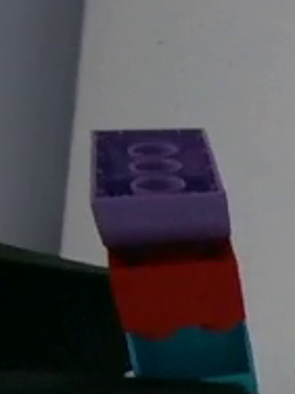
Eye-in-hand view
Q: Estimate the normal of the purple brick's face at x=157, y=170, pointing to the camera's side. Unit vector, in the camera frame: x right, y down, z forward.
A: (-0.17, -0.91, -0.39)
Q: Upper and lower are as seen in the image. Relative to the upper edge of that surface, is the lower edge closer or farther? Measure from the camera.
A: Closer.
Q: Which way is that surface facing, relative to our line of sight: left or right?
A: Left.
